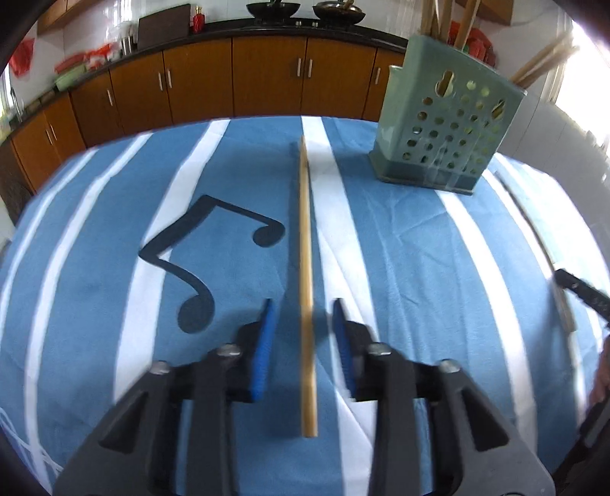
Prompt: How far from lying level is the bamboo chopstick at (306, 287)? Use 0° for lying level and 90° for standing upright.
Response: 1 deg

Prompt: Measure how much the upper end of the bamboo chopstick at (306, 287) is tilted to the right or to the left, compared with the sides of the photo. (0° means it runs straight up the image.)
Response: 1 deg to the left

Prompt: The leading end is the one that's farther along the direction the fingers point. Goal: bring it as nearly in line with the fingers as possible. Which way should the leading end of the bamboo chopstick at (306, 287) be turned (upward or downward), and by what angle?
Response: Turn it 39 deg downward

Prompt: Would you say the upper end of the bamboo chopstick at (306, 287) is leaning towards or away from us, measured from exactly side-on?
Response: Away from us

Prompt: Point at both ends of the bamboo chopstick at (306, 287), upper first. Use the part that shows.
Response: (302, 136) and (309, 437)

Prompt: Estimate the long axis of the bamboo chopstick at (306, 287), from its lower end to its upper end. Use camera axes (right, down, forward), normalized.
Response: (-0.02, -0.81, 0.59)

